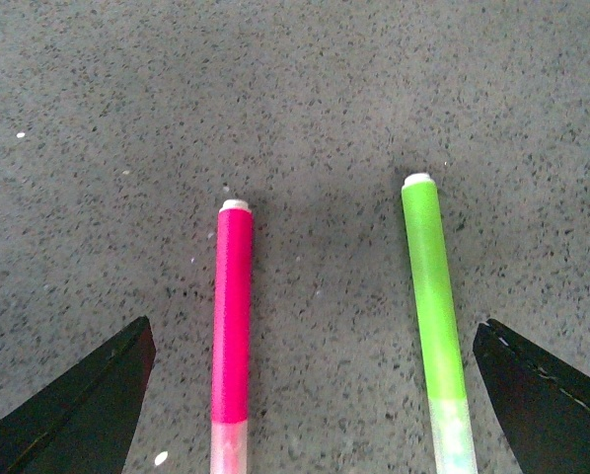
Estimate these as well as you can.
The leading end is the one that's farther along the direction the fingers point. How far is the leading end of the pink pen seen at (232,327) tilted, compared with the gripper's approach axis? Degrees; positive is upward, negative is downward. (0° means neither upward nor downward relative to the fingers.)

46

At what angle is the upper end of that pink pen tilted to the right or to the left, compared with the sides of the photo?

right by 2 degrees

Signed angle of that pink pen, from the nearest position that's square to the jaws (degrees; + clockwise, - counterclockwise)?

0

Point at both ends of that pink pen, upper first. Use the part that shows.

(236,199) and (227,473)

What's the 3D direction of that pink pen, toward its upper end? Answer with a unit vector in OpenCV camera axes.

(0.00, -0.97, 0.25)

